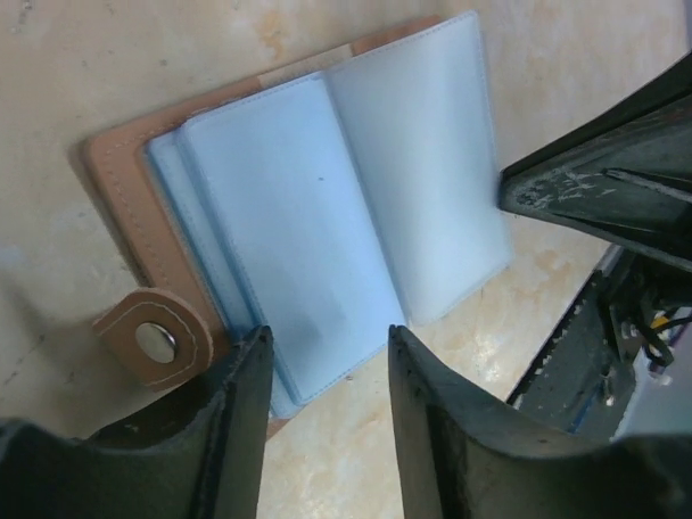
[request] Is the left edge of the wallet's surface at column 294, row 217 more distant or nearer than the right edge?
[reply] nearer
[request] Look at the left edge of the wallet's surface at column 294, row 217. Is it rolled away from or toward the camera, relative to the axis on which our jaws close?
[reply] toward the camera
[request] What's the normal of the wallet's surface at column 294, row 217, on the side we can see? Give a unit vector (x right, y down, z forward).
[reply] x=0.57, y=0.09, z=-0.82
